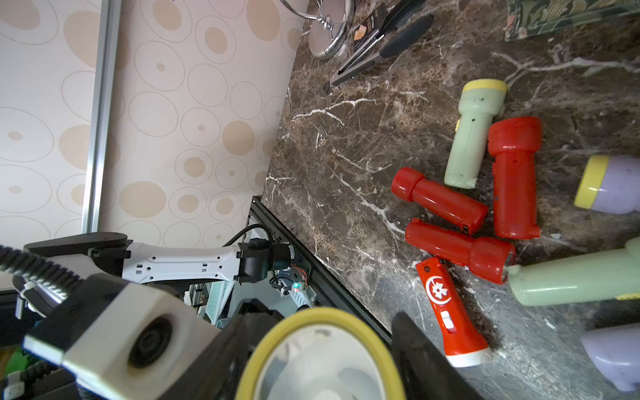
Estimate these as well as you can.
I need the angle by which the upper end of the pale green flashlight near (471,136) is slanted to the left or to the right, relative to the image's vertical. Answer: To the right by 14°.
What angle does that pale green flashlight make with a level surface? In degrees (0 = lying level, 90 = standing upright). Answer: 6°.
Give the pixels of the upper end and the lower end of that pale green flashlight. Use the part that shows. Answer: (485,78) and (458,187)
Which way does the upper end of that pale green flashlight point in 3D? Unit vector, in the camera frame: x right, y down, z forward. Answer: x=0.14, y=-0.97, z=-0.19
